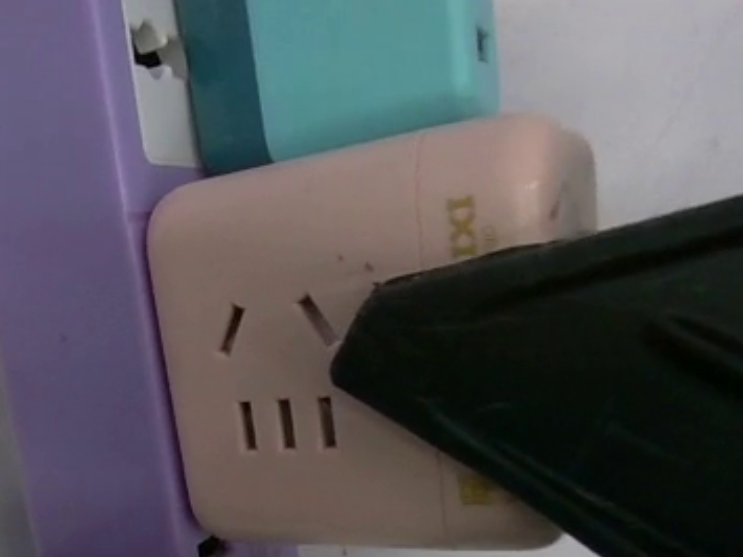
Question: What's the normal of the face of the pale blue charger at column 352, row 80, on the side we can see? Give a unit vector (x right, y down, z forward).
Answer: x=-0.21, y=0.02, z=-0.98

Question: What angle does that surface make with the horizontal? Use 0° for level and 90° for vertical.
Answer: 52°.

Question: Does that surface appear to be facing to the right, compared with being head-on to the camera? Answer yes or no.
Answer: No.

